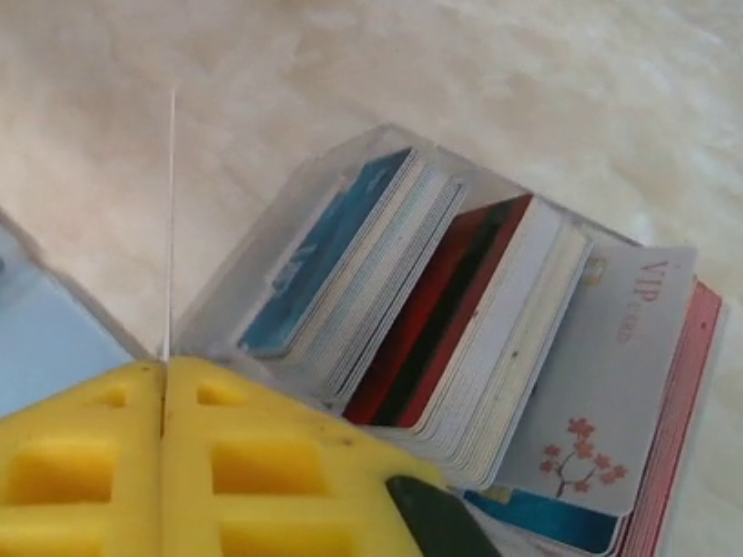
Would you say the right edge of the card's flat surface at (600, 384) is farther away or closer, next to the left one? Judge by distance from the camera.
closer

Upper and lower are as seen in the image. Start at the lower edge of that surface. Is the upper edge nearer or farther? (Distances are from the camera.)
farther

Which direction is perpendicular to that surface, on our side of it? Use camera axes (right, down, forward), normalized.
[-0.37, -0.70, -0.61]

